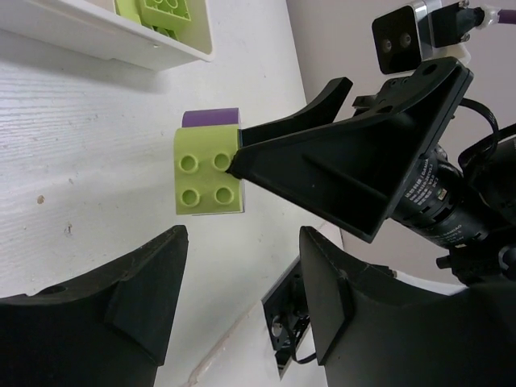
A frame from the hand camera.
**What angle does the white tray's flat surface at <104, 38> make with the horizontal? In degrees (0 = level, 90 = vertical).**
84°

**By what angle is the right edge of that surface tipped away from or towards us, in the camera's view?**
away from us by 2°

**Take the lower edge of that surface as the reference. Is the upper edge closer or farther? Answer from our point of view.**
closer

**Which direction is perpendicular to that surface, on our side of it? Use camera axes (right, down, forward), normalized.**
x=0.07, y=0.99, z=0.10

